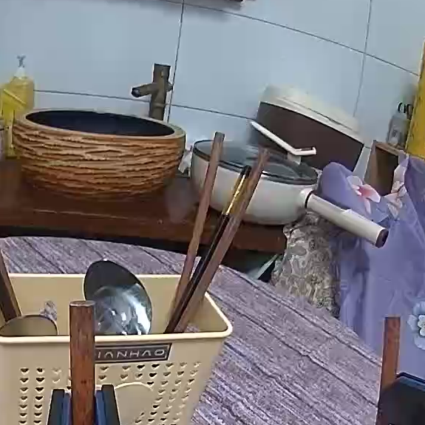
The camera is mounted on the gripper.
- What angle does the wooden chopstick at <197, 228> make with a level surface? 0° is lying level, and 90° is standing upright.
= 61 deg.
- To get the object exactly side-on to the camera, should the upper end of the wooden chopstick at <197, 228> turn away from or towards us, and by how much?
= Turn it 10 deg towards us.
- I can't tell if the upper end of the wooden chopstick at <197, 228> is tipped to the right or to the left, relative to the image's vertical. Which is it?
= Right.
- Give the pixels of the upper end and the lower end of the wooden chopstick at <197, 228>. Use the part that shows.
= <220, 132> and <171, 324>
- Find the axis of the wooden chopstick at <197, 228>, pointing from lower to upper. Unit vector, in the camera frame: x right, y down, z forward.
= [0.24, -0.95, 0.21]
